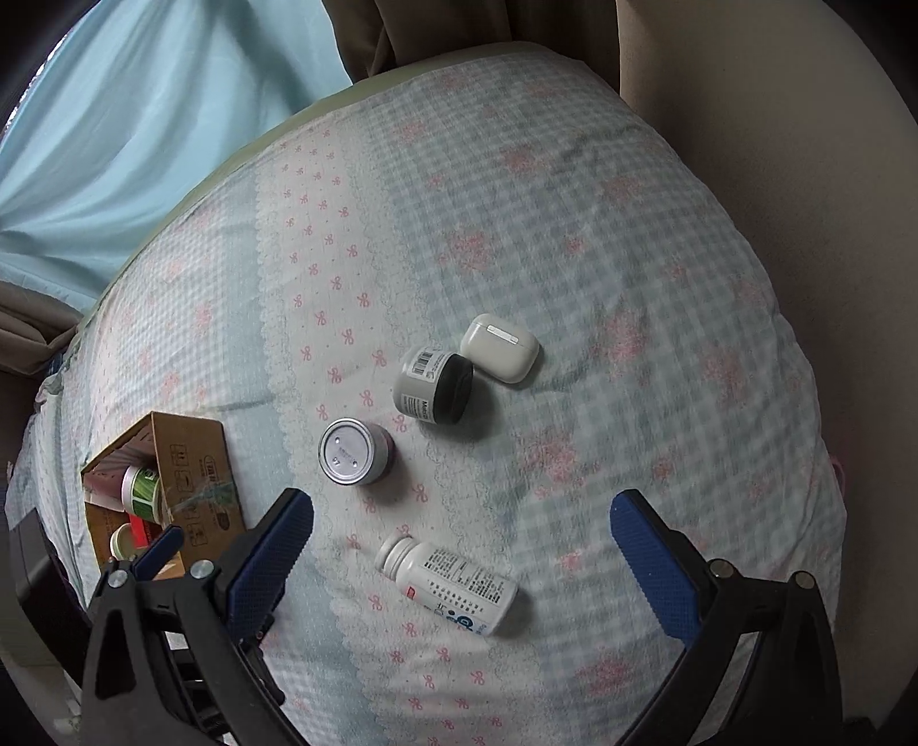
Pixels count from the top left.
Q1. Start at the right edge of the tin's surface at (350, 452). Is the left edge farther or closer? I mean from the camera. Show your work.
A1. Normal (right, down, forward): [-0.19, -0.21, -0.96]
Result: farther

